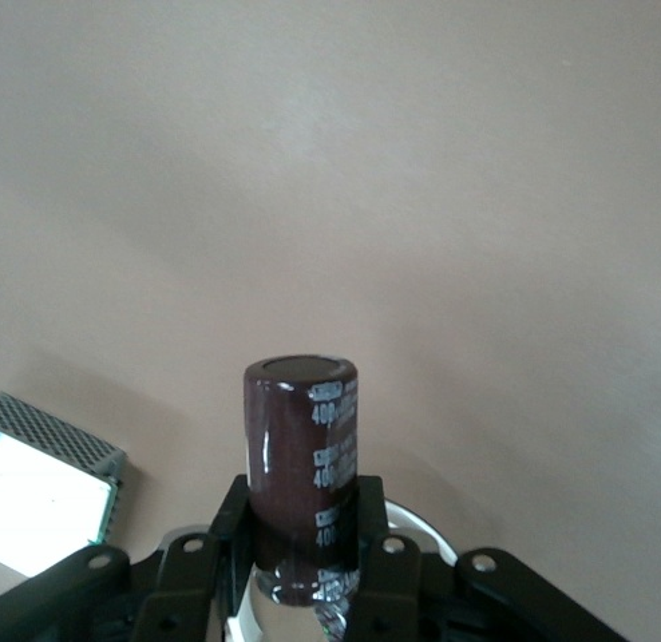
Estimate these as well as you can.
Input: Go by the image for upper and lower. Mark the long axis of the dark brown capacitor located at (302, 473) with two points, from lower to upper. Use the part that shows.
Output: (303, 603) and (302, 356)
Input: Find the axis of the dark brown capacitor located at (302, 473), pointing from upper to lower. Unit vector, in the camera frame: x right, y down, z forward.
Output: (-0.01, 0.99, 0.13)
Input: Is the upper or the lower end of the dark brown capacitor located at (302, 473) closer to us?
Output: The upper end
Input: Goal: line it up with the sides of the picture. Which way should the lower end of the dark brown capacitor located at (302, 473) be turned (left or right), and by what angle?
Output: 0 degrees
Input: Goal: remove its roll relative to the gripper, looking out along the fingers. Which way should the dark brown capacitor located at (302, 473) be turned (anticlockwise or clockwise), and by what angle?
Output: Turn it 2 degrees anticlockwise
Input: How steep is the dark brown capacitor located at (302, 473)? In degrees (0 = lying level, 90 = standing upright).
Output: 3 degrees
